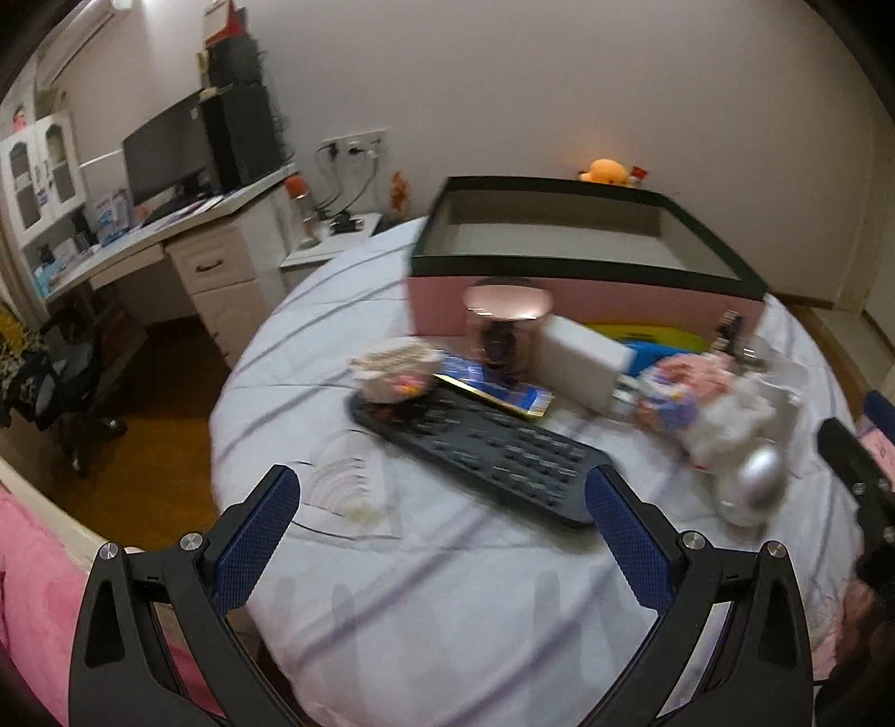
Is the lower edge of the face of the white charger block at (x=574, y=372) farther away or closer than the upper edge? farther away
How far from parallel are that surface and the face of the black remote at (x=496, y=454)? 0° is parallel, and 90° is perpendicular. 82°
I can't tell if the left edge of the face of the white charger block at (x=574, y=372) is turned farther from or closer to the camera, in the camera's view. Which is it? farther
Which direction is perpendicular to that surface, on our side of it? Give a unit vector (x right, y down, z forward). [-0.68, 0.42, -0.60]
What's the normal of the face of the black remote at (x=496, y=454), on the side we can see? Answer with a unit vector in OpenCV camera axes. [-0.10, -0.75, -0.66]
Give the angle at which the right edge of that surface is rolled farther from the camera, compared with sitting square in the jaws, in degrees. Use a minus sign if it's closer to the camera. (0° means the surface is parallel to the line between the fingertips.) -8
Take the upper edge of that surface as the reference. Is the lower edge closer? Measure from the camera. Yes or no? yes
